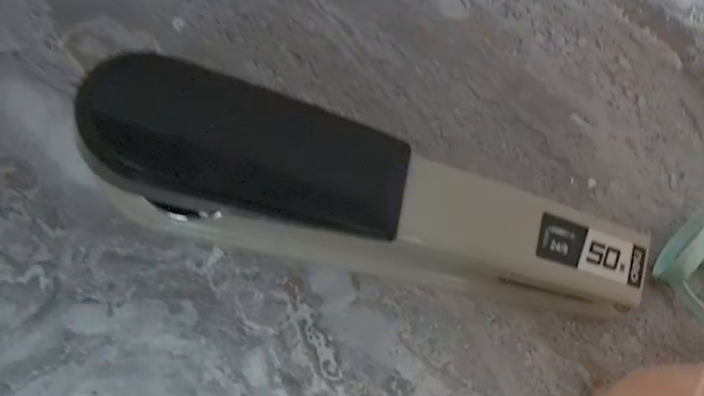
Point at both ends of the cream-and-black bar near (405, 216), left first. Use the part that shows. (71, 122) and (644, 284)
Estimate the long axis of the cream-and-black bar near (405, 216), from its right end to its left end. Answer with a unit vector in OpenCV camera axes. (-0.95, -0.24, -0.19)
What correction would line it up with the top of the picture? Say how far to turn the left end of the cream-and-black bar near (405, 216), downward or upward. Turn it 16 degrees down.
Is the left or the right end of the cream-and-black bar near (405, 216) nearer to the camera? Left.
